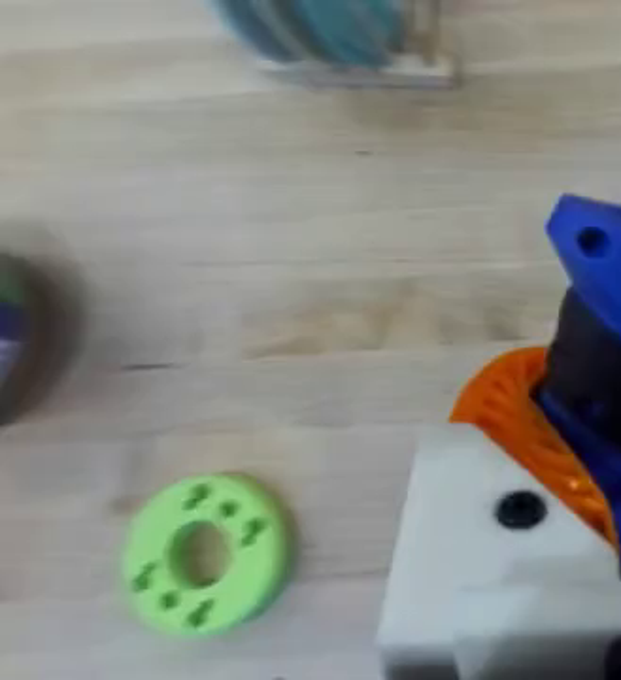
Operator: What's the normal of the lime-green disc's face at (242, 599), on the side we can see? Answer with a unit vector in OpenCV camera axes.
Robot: [-0.41, -0.20, -0.89]
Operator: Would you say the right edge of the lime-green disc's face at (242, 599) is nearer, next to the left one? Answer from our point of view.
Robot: yes
